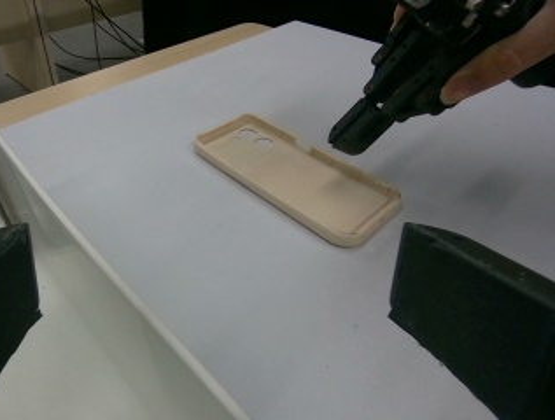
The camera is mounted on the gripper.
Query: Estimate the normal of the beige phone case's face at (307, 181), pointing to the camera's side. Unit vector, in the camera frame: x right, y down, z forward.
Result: (0.18, -0.72, -0.67)
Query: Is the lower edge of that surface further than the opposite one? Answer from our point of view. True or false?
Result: False.
